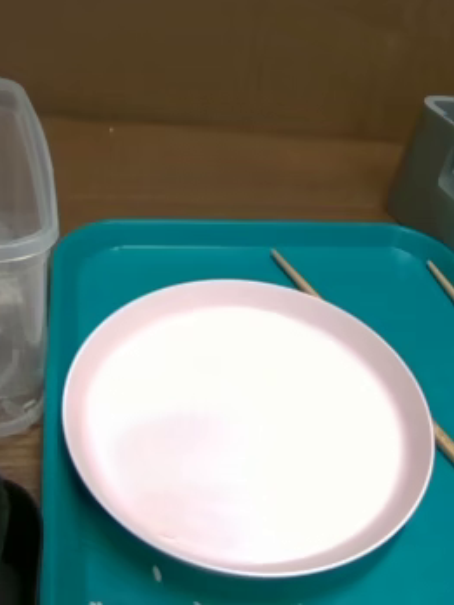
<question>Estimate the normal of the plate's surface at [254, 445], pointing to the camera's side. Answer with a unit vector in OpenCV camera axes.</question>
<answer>x=0.13, y=-0.75, z=-0.65</answer>
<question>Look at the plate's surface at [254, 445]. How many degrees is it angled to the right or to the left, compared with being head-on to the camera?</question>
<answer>11° right</answer>
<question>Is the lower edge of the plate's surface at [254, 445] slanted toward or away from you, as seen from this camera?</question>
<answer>Toward</answer>
